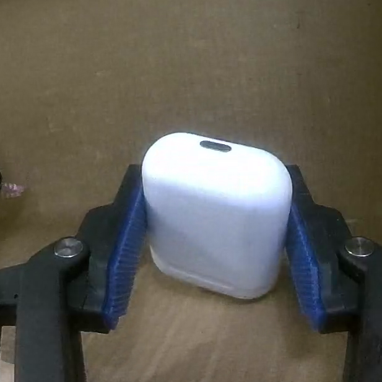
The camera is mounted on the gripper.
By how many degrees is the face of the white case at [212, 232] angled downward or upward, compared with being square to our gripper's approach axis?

down by 4 deg

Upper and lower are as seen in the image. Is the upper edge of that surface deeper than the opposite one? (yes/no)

no

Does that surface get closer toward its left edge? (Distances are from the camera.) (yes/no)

no

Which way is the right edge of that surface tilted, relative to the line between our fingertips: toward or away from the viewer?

toward

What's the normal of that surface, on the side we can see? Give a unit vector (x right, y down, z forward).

[-0.40, 0.54, -0.74]

